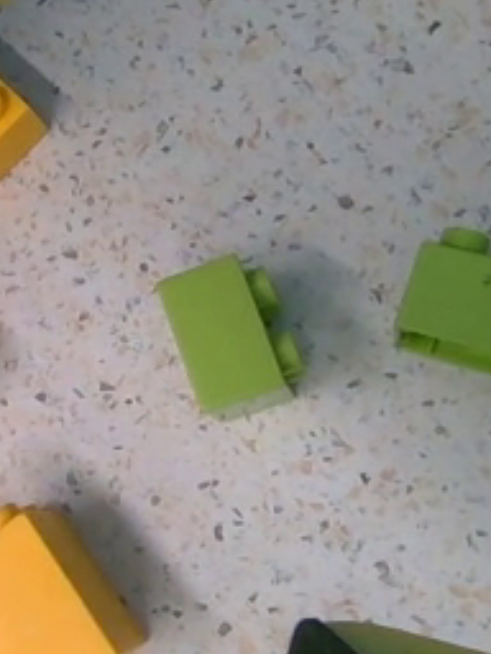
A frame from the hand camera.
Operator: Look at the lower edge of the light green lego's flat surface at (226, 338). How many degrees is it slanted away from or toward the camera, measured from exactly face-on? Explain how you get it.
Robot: Normal (right, down, forward): [-0.13, -0.16, -0.98]
Result: 8 degrees toward
